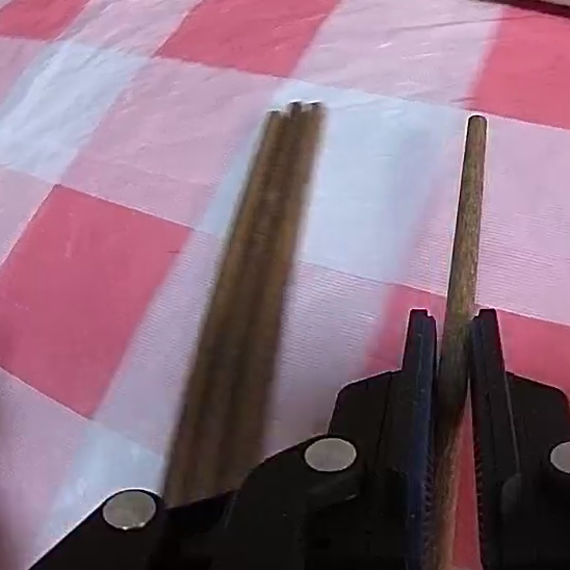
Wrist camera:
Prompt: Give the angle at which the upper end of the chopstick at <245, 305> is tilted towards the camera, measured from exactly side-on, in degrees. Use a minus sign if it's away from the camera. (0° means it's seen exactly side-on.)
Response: -27

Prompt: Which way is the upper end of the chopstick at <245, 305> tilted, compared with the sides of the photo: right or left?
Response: Right

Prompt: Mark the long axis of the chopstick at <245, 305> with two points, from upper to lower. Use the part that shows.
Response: <299, 99> and <204, 513>

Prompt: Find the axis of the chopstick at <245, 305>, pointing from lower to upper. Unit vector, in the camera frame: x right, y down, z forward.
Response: x=0.19, y=-0.87, z=0.45

